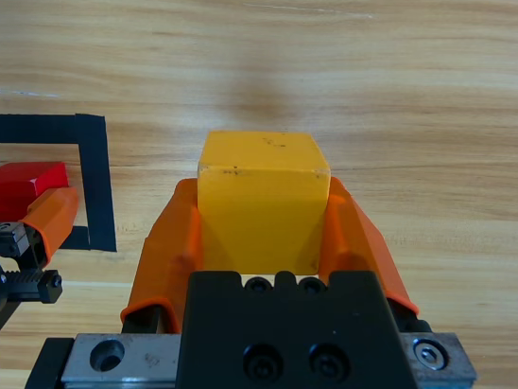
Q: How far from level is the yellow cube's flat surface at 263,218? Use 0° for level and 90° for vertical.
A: 4°
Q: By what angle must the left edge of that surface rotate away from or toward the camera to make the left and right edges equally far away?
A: Turn it away from the camera by 3°
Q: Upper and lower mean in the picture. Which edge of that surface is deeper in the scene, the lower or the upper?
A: Lower
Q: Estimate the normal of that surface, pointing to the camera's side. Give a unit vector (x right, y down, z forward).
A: [0.03, 0.44, -0.90]
